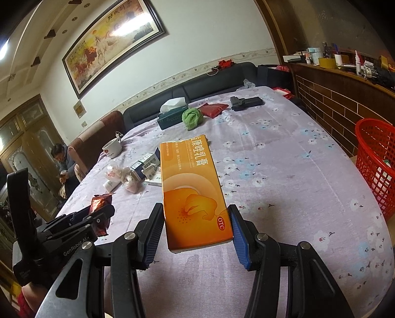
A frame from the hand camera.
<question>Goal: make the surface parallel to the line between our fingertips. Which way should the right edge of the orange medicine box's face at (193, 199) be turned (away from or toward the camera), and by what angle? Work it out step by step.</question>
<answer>Normal (right, down, forward): x=-0.06, y=-0.59, z=-0.80
Line between the fingertips: x=1.00, y=0.00, z=0.02
Result: turn it away from the camera by 5 deg</answer>
